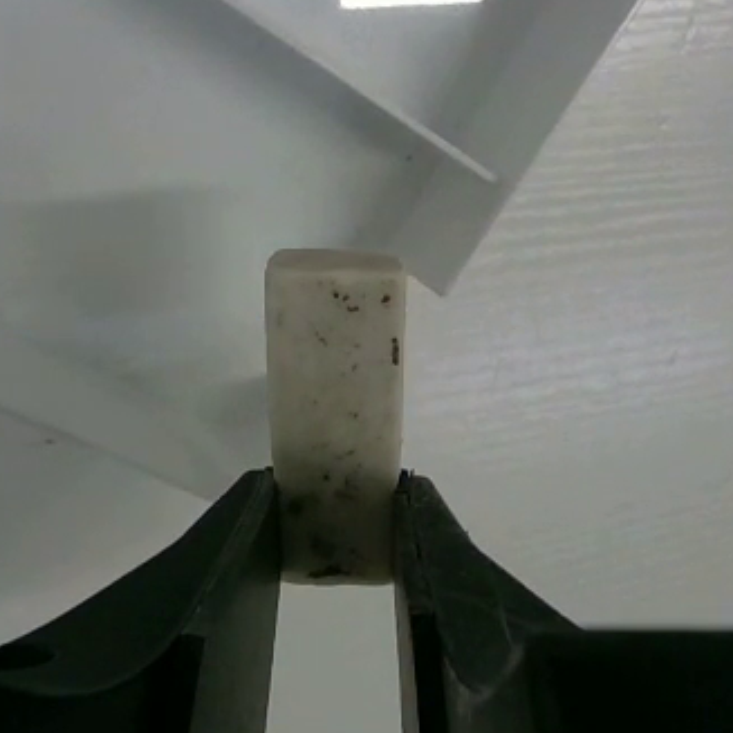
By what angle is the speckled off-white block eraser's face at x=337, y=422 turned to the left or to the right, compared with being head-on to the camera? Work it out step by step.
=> Normal (right, down, forward): [0.01, 0.33, -0.95]
Result: 1° to the left.
